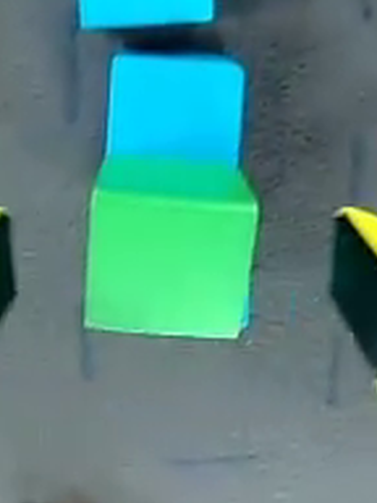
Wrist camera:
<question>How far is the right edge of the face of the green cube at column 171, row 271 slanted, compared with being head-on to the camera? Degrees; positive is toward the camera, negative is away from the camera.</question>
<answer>-1</answer>
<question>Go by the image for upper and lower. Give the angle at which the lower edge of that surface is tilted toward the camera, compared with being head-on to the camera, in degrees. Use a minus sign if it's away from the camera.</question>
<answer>-27</answer>
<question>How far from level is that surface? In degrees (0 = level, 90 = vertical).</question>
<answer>1 deg</answer>
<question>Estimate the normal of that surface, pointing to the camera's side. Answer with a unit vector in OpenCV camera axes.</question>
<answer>(0.04, 0.42, -0.91)</answer>
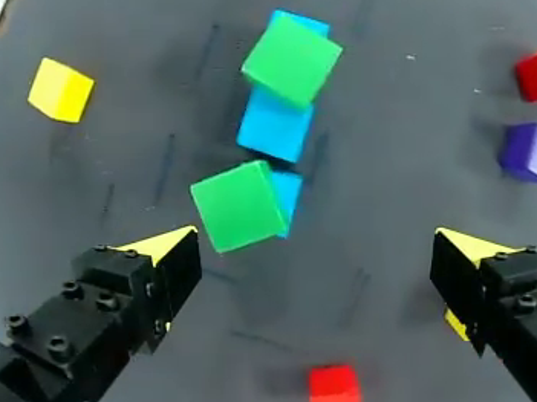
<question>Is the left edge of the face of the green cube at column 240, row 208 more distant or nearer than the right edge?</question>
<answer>more distant</answer>
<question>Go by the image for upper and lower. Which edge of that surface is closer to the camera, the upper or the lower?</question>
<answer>upper</answer>
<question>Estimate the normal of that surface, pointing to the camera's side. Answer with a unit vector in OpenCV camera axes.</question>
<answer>(-0.09, 0.14, -0.99)</answer>
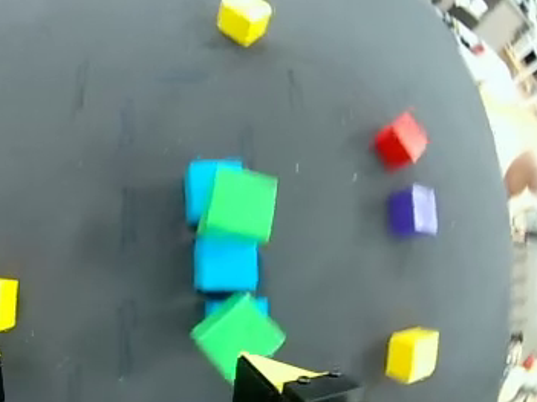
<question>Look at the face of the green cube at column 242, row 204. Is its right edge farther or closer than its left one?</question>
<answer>farther</answer>
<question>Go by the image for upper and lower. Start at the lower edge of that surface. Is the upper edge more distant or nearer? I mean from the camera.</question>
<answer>more distant</answer>
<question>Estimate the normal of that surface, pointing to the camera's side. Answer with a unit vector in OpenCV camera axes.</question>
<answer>(0.35, -0.26, -0.90)</answer>
